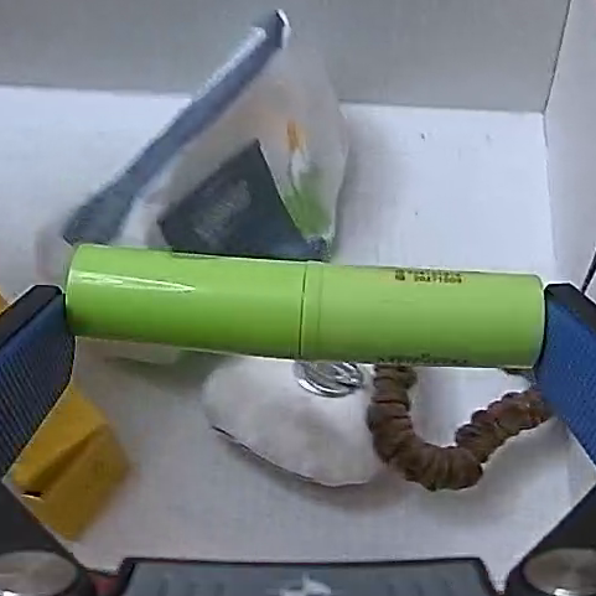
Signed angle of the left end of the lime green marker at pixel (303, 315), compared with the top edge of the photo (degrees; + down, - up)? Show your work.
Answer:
Ends: left (64, 291); right (543, 328)
Result: -4
